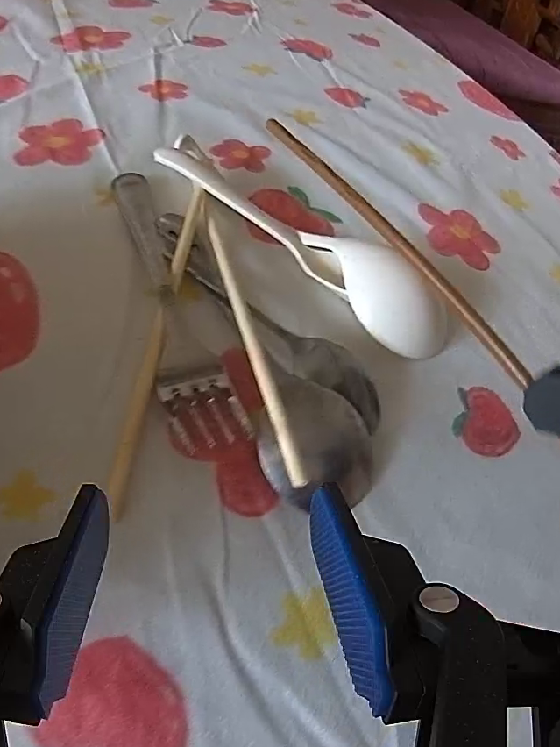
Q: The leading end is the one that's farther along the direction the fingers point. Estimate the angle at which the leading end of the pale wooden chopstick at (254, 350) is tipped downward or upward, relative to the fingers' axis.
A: Upward by 34°
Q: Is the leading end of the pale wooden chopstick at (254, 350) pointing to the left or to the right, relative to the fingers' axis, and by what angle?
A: To the left by 14°
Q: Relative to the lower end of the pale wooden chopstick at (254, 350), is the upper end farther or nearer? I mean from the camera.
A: Farther
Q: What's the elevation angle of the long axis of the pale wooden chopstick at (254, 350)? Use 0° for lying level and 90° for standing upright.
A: 7°
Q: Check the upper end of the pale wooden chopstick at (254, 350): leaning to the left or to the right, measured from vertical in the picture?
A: To the left
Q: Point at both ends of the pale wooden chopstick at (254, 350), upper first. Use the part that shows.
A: (204, 212) and (302, 488)
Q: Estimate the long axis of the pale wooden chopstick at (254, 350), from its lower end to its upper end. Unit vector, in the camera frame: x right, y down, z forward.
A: [-0.28, -0.75, 0.59]
